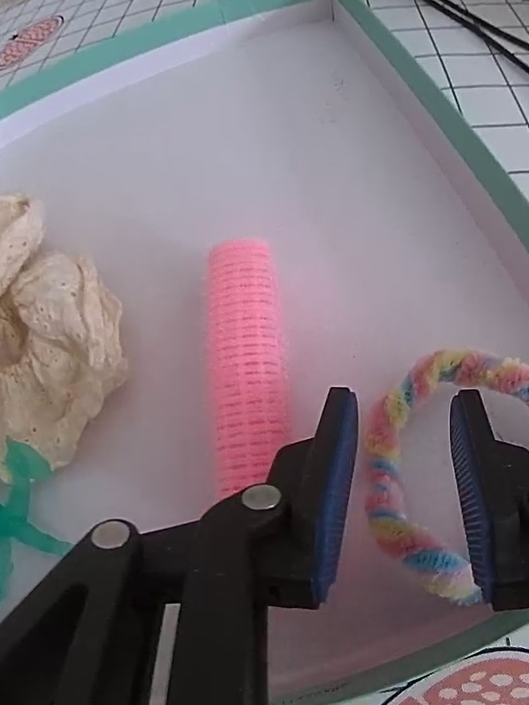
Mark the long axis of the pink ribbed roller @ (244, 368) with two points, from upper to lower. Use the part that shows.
(242, 240) and (254, 496)
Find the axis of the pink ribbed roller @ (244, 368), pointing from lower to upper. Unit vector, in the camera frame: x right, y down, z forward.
[-0.05, -0.90, 0.44]
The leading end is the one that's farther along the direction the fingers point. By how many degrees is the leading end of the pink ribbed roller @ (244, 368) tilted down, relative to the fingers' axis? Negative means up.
-41
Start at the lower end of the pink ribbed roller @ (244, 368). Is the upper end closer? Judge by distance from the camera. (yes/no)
No.
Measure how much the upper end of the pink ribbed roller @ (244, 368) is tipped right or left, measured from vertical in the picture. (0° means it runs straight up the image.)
3 deg left.
